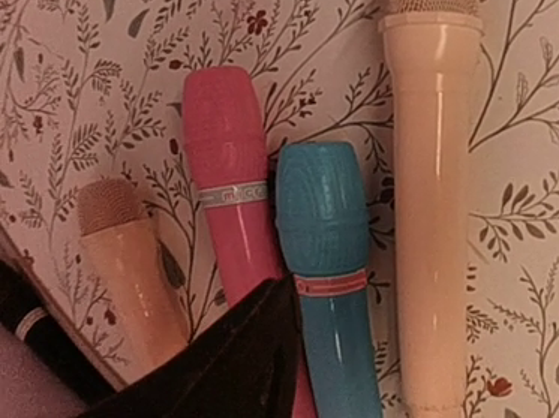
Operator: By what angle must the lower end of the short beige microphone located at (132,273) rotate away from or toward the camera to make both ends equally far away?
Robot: Turn it 7 degrees toward the camera.
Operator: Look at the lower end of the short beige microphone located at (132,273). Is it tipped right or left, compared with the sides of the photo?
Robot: Right.
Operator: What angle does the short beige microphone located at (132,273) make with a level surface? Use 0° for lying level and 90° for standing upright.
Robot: 9 degrees.
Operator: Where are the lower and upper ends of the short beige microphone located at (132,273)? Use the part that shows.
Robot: (171,364) and (100,180)
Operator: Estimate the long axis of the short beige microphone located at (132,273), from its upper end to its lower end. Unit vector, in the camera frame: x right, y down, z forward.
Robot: [0.32, 0.94, 0.10]
